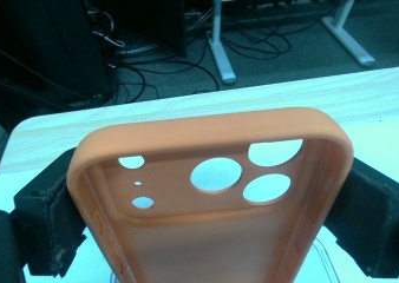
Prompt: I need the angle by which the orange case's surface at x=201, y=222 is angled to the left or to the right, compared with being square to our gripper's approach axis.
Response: To the right by 1°

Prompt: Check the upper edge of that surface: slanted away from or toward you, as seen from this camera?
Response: Toward me

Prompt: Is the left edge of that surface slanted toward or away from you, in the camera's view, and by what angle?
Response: Toward me by 7°

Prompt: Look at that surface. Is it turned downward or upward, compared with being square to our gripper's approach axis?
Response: Downward

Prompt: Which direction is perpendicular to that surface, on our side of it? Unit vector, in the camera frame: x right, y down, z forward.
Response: [0.08, 0.56, -0.82]

